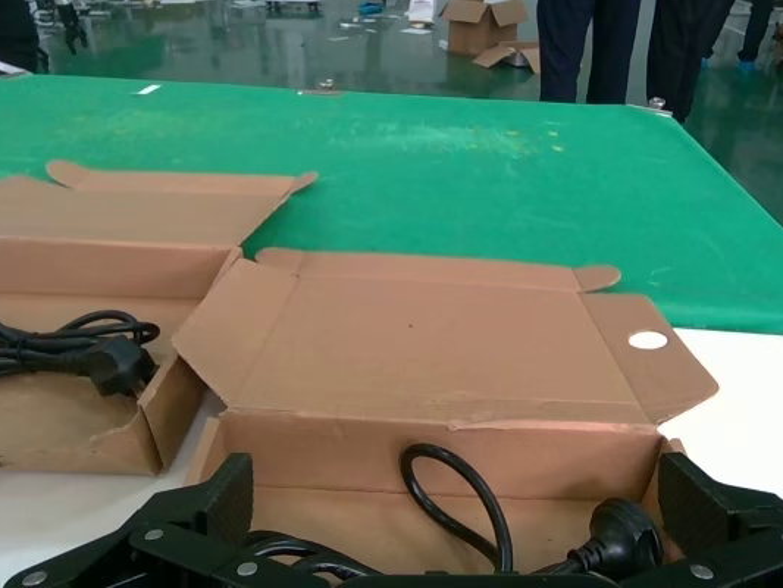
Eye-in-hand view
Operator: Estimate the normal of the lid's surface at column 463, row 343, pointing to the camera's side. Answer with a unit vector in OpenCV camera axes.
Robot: [0.02, -0.89, -0.47]
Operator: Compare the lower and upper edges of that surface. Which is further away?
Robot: Upper
